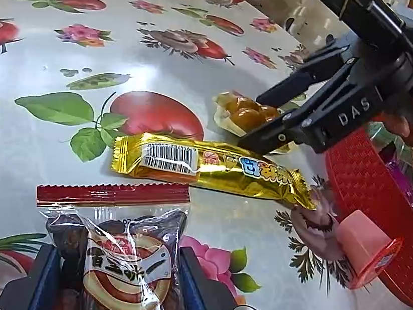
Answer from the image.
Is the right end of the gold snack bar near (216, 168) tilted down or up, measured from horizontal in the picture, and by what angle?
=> down by 12°
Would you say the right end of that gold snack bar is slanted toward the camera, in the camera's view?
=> no
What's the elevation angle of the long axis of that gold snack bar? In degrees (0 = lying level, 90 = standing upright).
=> 3°
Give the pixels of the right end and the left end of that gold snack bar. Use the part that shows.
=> (318, 192) and (113, 147)
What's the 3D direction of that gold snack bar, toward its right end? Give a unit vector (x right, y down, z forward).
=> x=0.87, y=0.20, z=0.46
